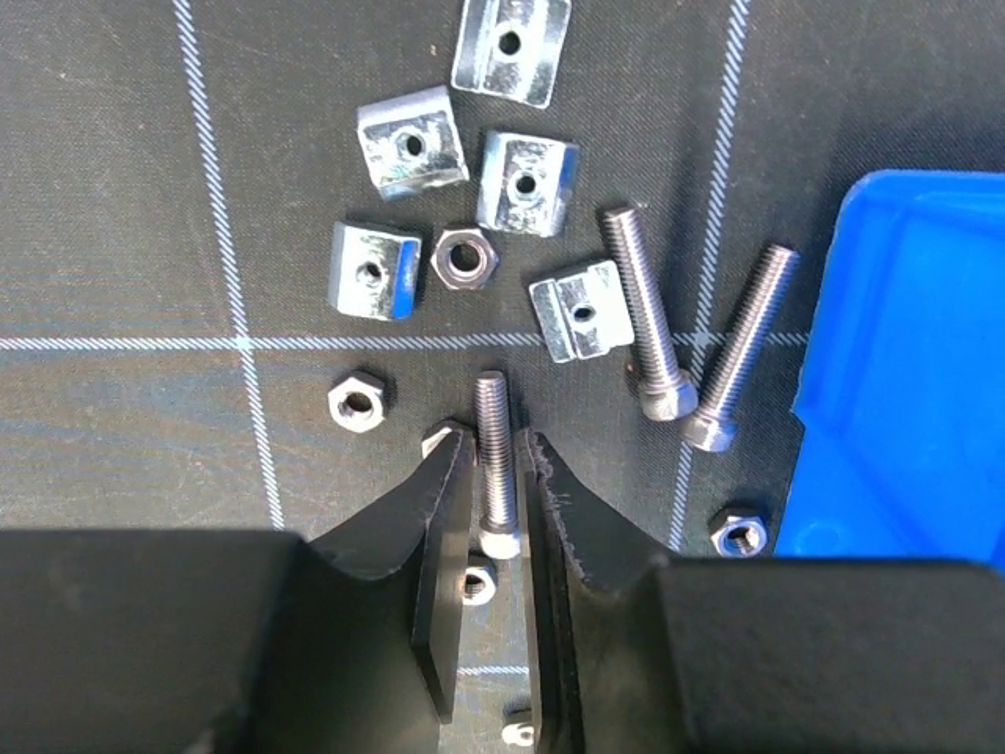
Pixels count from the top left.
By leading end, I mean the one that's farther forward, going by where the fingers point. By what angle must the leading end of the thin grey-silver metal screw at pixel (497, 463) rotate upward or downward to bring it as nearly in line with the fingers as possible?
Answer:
Turn it downward by 62 deg
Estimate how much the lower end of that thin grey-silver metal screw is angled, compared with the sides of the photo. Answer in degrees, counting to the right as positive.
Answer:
4
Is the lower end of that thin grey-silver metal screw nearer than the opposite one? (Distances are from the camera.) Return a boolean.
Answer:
False
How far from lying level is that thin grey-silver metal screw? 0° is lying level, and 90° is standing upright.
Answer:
1 deg
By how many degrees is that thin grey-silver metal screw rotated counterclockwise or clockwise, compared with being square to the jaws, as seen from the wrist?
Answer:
Counterclockwise by 4 deg
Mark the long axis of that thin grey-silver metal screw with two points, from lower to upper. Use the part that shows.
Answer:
(503, 560) and (491, 371)
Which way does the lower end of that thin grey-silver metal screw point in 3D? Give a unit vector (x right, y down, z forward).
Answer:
x=0.05, y=0.93, z=0.37
